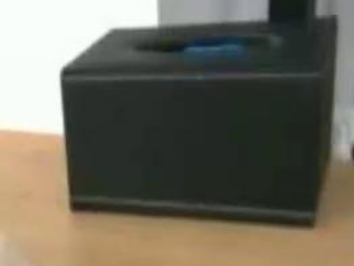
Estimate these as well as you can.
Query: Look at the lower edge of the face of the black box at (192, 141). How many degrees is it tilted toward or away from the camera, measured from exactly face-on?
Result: away from the camera by 17°
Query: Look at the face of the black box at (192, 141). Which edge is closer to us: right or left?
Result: the right edge
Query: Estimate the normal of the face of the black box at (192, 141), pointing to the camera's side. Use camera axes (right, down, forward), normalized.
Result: x=-0.24, y=0.28, z=-0.93
